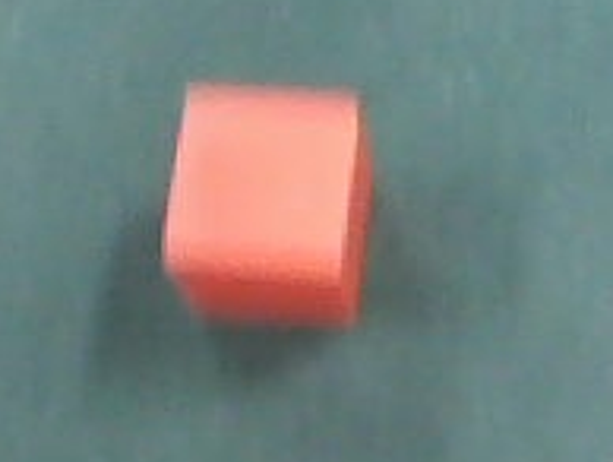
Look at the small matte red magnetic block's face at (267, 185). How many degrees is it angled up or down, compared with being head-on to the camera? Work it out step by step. Normal (right, down, forward): x=-0.08, y=-0.40, z=-0.91
Result: up by 25°
